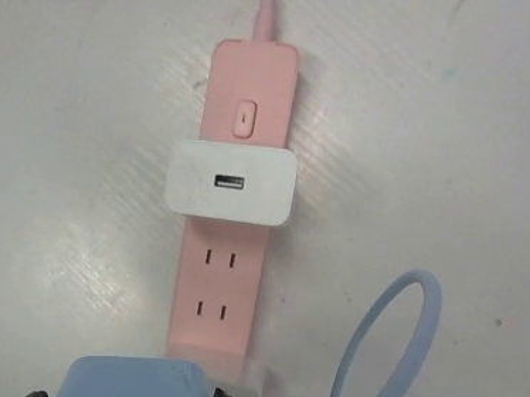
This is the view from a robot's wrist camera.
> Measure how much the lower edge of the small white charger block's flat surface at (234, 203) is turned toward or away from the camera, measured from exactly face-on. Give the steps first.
Normal (right, down, forward): x=-0.05, y=-0.09, z=-0.99
Result: toward by 5 degrees
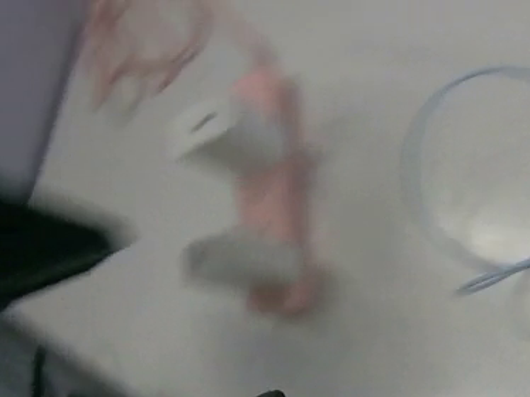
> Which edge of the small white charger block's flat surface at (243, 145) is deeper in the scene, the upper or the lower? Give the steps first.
Normal (right, down, forward): x=0.24, y=0.80, z=-0.55
Result: lower
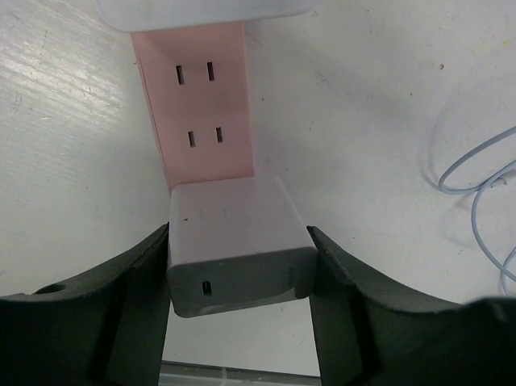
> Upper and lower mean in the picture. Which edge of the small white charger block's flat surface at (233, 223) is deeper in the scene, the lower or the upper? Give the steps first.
Normal (right, down, forward): x=0.00, y=-0.85, z=-0.53
Result: upper
